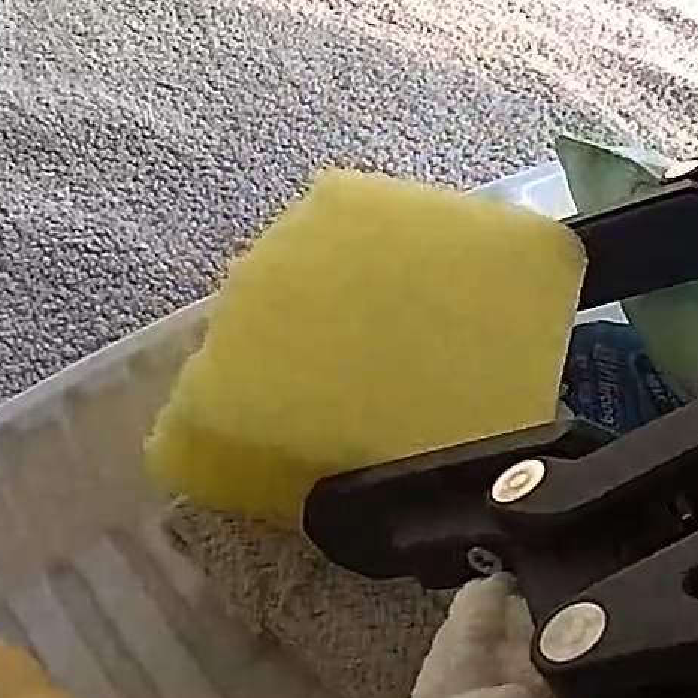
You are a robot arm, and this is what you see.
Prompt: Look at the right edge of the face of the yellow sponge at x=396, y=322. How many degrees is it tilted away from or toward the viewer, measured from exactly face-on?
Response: 5° away from the viewer

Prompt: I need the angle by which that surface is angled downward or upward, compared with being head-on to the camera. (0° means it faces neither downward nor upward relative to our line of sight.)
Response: 44° upward

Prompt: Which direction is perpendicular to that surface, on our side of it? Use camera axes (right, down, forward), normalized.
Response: x=0.01, y=-0.67, z=-0.74

